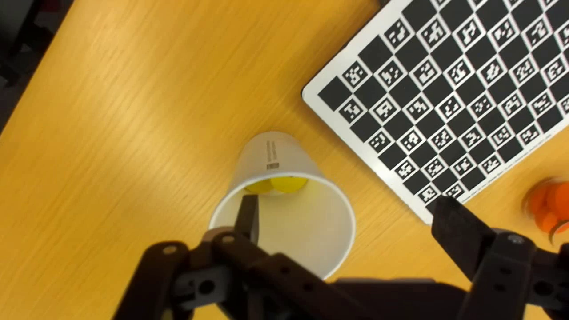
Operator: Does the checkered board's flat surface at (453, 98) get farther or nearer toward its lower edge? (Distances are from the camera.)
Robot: Farther
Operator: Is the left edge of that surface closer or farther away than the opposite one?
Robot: Closer
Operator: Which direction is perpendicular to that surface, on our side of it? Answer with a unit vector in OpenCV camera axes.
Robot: x=0.14, y=0.46, z=-0.88
